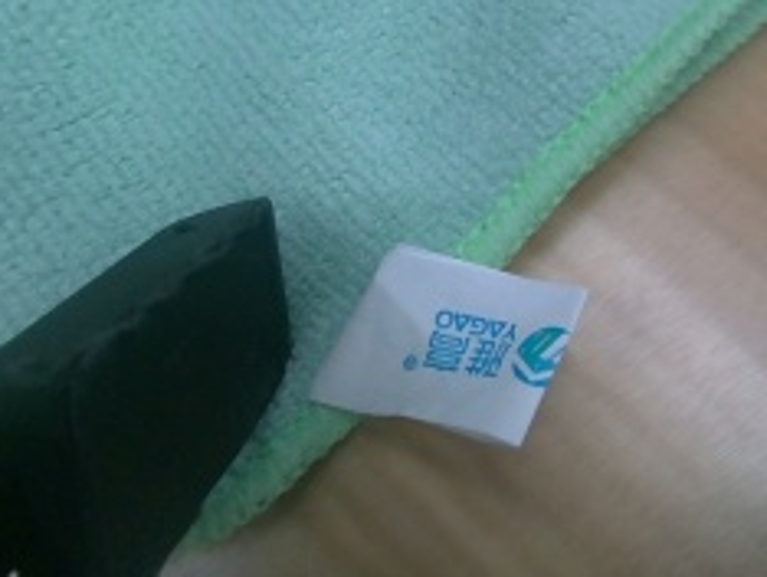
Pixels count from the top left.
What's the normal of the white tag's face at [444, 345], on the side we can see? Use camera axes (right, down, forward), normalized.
[-0.19, -0.10, -0.98]
